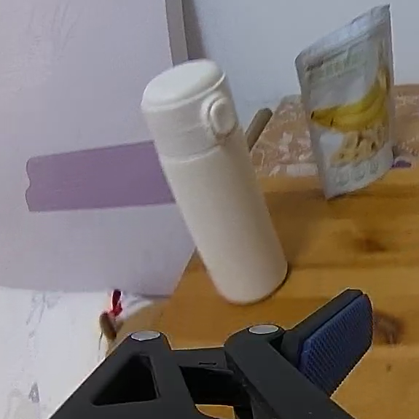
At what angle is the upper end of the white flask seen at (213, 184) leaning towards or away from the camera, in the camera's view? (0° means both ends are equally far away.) towards by 32 deg
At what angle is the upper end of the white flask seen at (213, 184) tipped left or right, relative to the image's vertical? left by 20 deg
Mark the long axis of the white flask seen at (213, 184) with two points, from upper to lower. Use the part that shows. (175, 66) and (261, 299)
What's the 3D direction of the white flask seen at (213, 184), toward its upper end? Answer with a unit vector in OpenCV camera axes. x=-0.33, y=-0.78, z=-0.53
